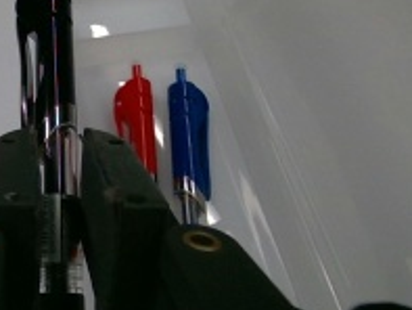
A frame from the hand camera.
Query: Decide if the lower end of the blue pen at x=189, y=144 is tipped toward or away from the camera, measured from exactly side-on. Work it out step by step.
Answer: Ends: lower x=195, y=223; upper x=183, y=67
Axis, upper to lower (right, down, forward): [0.07, 0.92, -0.39]
Result: toward
